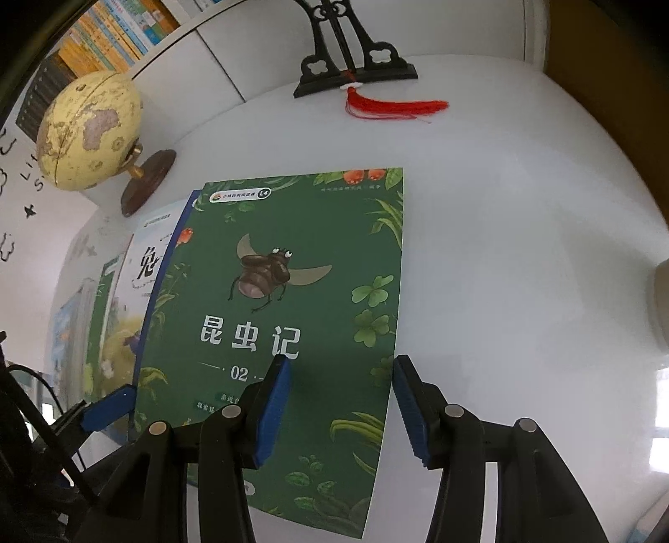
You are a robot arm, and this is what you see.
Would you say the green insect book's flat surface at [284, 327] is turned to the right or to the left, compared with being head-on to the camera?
Left.
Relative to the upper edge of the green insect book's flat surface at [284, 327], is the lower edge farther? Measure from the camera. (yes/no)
No.
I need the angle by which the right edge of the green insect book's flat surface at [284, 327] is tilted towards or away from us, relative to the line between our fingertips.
Towards by 10°.
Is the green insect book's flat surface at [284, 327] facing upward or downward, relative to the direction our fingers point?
Up.
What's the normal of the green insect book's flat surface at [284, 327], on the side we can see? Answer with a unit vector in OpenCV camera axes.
(-0.19, -0.43, -0.88)
